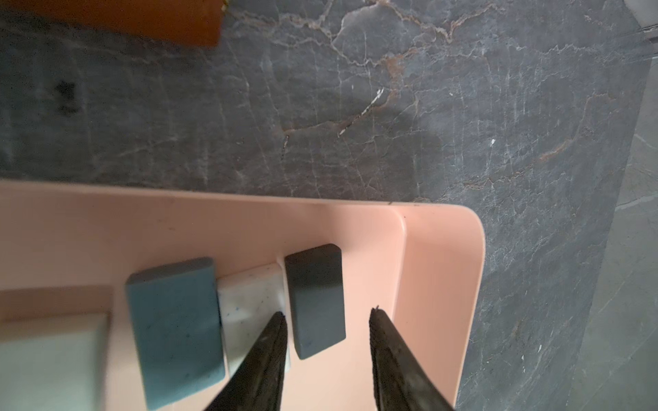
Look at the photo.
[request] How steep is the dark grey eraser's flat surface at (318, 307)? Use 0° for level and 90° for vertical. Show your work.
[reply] Normal (right, down, forward): (0.47, 0.20, -0.86)
Up: (0.48, 0.20, -0.85)
Result: 1°
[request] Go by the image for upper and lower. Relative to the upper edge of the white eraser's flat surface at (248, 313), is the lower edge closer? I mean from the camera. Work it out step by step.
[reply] Normal (right, down, forward): (0.48, 0.19, -0.85)
Result: No
